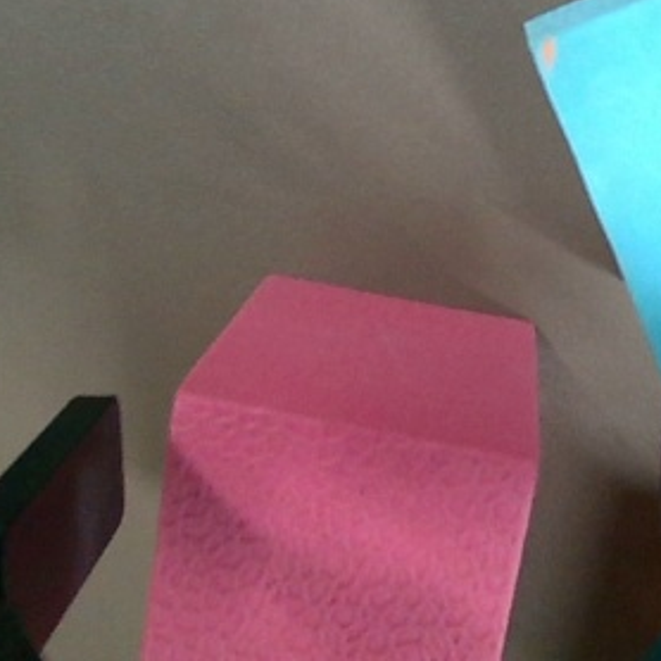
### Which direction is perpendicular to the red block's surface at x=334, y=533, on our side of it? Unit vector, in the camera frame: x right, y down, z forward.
[-0.19, 0.30, -0.93]

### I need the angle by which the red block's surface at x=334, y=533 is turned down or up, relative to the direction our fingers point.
1 degree up.

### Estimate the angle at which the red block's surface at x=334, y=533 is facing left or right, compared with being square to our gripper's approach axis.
4 degrees left.

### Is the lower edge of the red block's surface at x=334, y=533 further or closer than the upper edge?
Further.

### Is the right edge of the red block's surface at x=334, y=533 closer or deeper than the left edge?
Closer.

